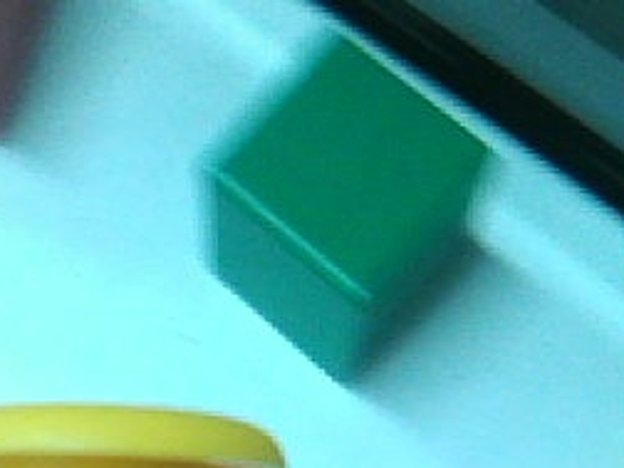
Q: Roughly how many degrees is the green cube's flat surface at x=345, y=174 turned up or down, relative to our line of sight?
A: 26° up
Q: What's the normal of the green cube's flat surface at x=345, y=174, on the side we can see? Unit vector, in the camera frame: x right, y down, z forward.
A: (0.06, -0.39, -0.92)
